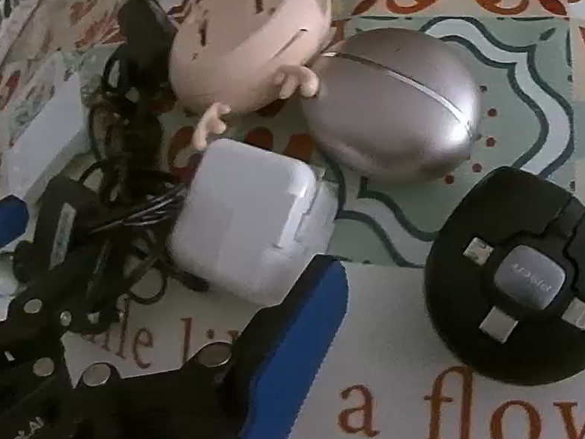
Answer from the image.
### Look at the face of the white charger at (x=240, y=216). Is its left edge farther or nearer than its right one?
Farther.

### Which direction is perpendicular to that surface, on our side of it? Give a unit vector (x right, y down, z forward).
(-0.44, -0.26, -0.86)

